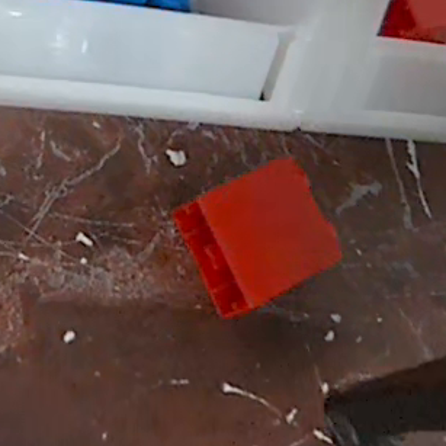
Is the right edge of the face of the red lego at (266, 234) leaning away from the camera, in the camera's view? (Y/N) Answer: Y
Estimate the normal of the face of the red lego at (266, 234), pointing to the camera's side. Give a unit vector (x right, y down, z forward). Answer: [0.52, -0.28, -0.81]
